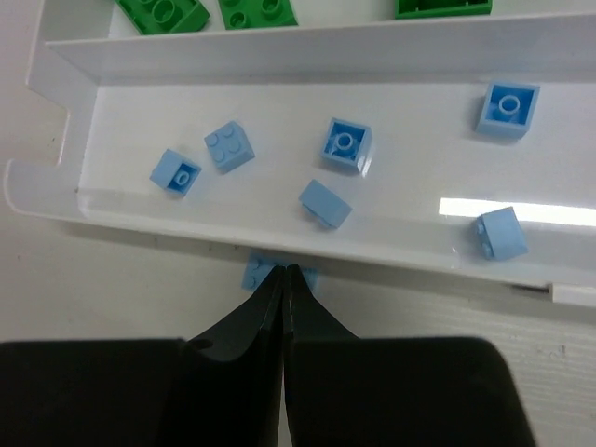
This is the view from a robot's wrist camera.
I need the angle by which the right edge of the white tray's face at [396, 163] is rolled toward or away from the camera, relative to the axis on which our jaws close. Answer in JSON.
{"direction": "toward", "degrees": 16}
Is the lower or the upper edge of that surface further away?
upper
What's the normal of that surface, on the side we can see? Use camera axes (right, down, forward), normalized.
[-0.30, -0.11, -0.95]
